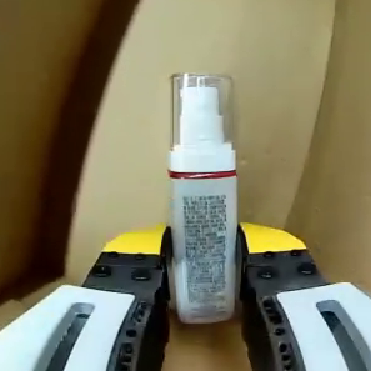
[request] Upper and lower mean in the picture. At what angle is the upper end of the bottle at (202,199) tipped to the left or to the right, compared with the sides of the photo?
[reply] 1° left.
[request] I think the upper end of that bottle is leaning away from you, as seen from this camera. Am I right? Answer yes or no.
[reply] No.
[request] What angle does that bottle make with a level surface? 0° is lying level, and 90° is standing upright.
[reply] 2°.
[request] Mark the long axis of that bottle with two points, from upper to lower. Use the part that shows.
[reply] (201,73) and (204,322)
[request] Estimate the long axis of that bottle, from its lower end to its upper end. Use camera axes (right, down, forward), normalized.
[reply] [-0.01, -0.98, -0.19]
